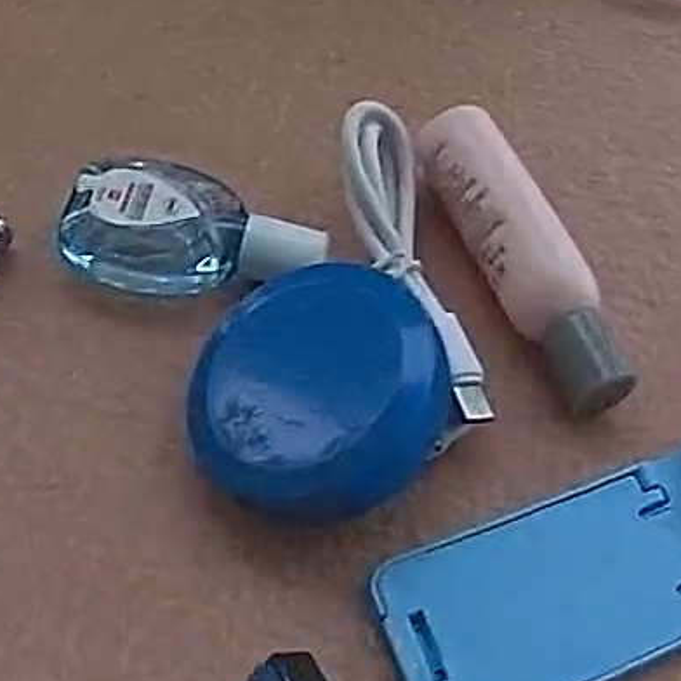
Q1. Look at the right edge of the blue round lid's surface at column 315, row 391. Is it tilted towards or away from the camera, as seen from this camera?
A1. Towards

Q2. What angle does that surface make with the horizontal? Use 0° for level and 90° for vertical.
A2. 25 deg

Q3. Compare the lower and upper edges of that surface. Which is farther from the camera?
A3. Upper

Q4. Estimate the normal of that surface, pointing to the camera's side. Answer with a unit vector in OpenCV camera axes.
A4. (-0.35, -0.48, -0.80)

